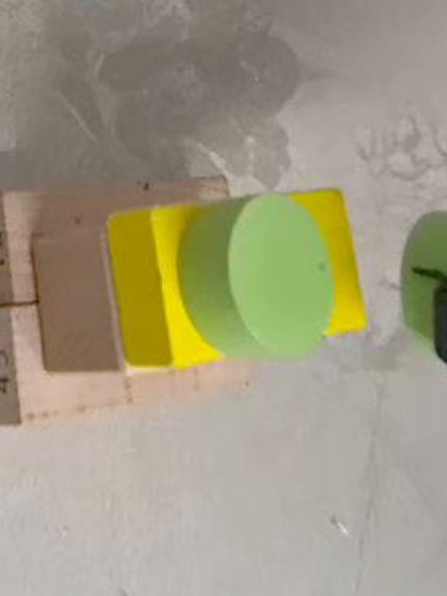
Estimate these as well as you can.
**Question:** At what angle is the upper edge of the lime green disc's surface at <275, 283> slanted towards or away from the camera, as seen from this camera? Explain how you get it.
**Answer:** Normal (right, down, forward): x=0.69, y=-0.08, z=-0.72
Result: away by 8°

